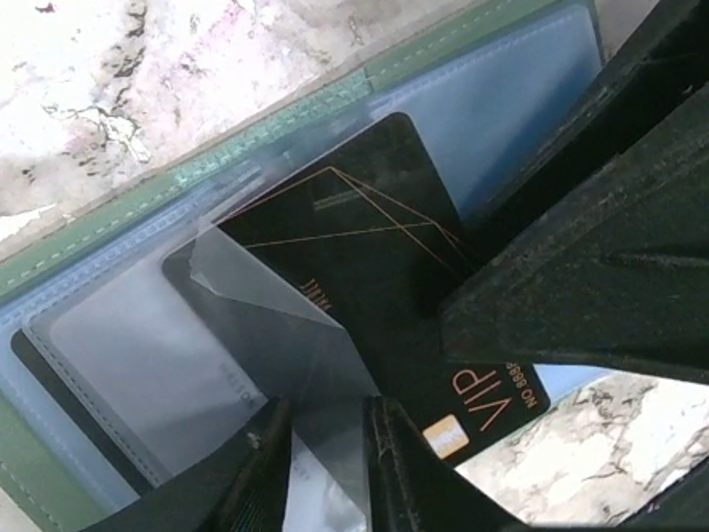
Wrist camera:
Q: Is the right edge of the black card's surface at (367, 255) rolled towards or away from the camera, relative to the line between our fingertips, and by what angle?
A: 13 deg away from the camera.
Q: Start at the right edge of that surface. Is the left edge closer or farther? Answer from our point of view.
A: Closer.
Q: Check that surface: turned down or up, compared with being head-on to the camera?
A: Down.
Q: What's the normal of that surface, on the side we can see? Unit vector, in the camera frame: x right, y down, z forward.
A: [0.23, 0.25, -0.94]
